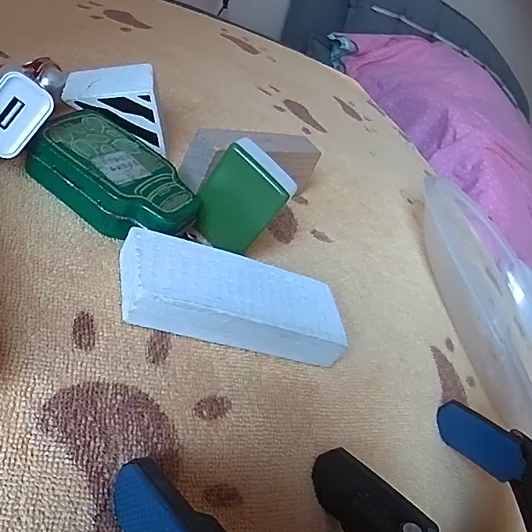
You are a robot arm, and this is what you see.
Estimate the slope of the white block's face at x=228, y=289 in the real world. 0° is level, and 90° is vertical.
4°.

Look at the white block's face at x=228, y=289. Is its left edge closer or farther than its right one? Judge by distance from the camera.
Closer.

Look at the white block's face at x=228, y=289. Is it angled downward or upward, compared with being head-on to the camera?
Upward.

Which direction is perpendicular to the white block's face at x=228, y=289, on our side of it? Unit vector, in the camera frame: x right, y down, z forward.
(0.55, -0.61, -0.57)

